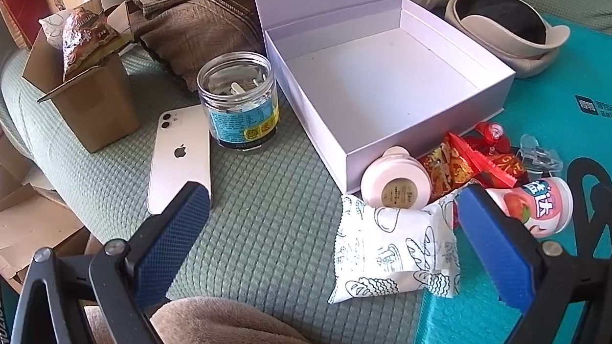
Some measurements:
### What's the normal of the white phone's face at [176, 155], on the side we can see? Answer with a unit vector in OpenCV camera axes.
(-0.08, -0.54, -0.84)

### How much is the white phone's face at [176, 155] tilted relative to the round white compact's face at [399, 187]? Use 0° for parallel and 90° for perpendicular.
46°

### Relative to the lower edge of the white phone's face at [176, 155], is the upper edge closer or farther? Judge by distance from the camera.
Farther

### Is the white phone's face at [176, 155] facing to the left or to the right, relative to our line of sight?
Left

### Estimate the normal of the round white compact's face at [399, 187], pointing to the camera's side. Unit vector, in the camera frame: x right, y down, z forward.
(-0.11, 0.24, -0.96)

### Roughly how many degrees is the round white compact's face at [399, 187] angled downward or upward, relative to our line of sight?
17° down

